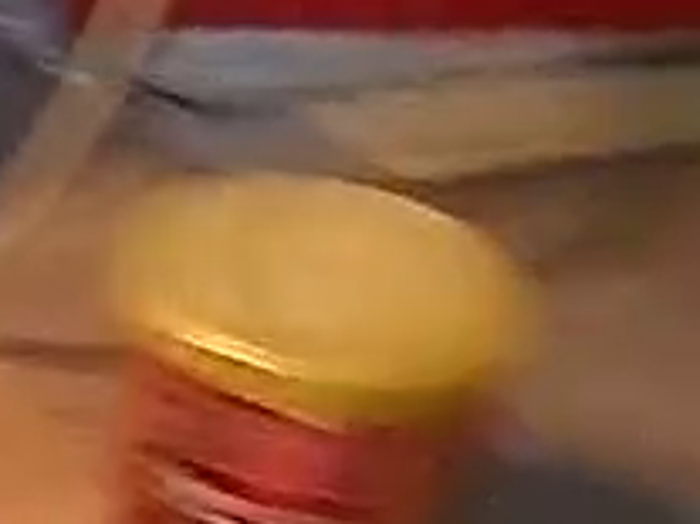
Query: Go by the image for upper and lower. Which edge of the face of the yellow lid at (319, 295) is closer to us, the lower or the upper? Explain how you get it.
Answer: Normal (right, down, forward): (0.14, -0.85, -0.51)
Result: lower
